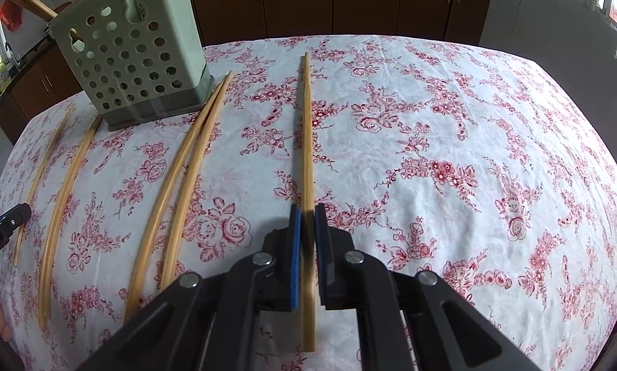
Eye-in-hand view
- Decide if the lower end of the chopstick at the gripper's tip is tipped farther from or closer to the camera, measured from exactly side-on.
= Closer
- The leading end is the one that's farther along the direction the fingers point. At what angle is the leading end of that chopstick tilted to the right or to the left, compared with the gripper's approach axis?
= 0 degrees
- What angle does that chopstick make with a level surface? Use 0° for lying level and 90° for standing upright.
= 1 degree
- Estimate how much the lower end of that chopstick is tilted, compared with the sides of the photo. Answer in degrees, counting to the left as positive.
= 0
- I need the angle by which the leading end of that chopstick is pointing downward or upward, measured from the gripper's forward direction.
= Up by 36 degrees
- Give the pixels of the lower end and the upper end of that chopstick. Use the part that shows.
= (308, 351) and (307, 52)
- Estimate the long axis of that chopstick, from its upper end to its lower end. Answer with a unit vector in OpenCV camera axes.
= x=0.00, y=0.85, z=-0.53
